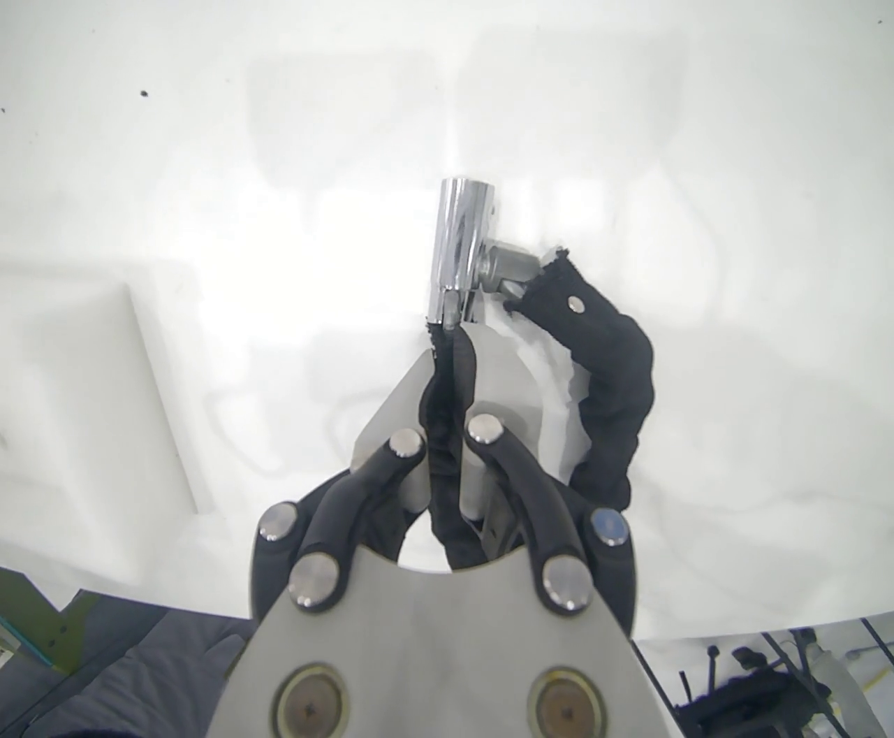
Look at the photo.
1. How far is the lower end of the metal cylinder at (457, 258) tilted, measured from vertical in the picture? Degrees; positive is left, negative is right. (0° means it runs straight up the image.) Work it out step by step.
Ends: lower (445, 329); upper (470, 179)
Result: 9
